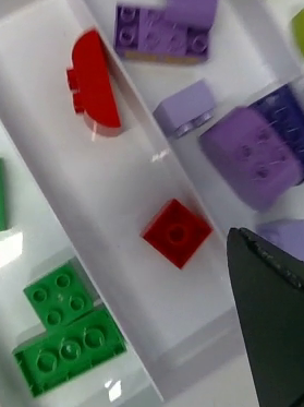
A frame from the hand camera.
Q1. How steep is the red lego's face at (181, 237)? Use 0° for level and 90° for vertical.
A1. 3 degrees.

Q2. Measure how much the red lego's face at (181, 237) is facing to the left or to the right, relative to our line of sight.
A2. 10 degrees right.

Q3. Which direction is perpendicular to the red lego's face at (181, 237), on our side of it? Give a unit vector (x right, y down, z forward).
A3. (0.11, -0.03, -0.99)

